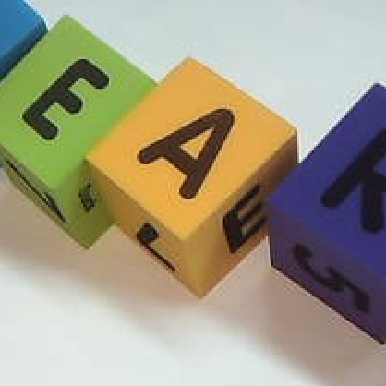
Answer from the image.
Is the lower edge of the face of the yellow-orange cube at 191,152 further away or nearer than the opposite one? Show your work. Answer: Normal (right, down, forward): [-0.15, -0.46, -0.88]
Result: nearer
